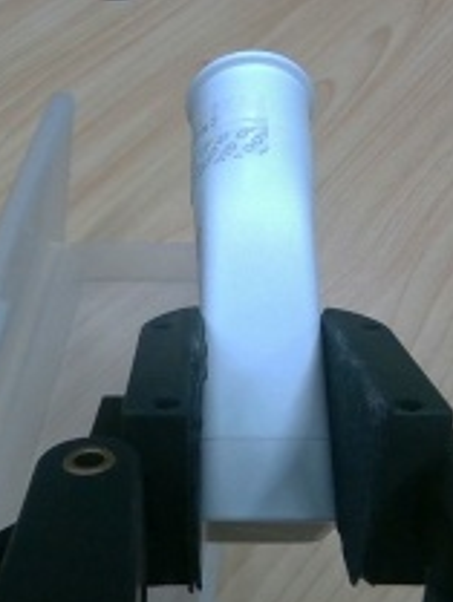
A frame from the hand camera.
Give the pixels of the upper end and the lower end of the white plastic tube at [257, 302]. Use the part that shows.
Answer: [243, 52] and [270, 540]
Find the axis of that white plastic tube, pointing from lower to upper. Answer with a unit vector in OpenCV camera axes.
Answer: [-0.03, -0.92, 0.40]
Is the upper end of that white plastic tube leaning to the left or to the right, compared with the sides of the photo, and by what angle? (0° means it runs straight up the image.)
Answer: 3 degrees left.
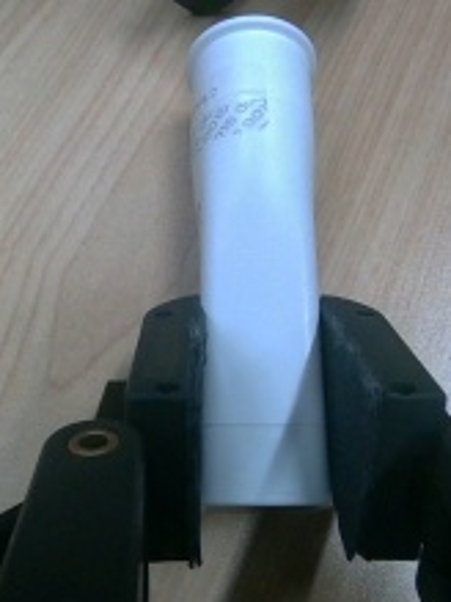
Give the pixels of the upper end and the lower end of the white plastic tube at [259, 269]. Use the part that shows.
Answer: [249, 17] and [267, 504]
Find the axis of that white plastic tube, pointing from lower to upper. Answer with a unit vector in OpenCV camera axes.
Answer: [-0.03, -0.97, 0.25]
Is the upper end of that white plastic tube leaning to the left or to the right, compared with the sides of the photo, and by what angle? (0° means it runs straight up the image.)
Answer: 2 degrees left.
